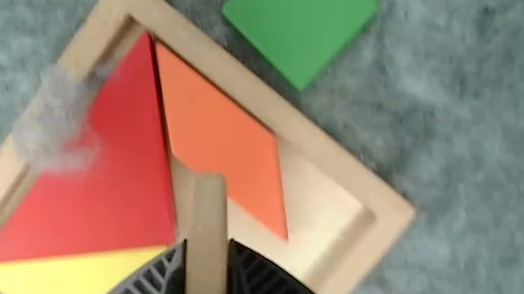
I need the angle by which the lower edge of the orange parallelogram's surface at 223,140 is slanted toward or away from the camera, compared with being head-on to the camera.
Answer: Away by 4°.
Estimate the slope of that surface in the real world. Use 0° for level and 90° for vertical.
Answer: 2°.
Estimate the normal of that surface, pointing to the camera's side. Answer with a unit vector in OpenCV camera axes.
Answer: (-0.01, 0.08, -1.00)
